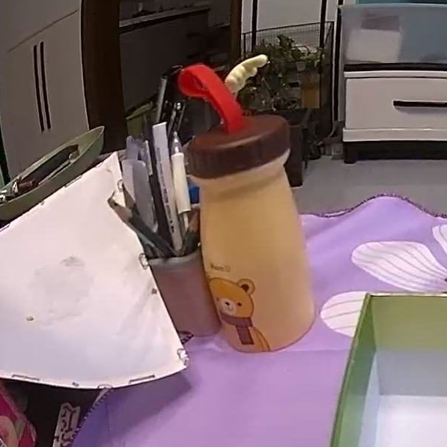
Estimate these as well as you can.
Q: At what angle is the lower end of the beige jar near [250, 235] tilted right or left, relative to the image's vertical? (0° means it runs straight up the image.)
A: right by 9°
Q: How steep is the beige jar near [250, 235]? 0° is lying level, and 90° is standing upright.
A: 86°
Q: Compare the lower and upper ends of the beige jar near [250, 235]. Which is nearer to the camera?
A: the upper end
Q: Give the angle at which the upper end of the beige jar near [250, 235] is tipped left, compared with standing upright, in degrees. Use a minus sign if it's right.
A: -2
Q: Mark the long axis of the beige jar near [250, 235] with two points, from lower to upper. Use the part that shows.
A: [274, 350] and [238, 119]
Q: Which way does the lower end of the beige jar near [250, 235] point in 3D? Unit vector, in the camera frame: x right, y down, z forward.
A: [0.21, 0.92, 0.34]
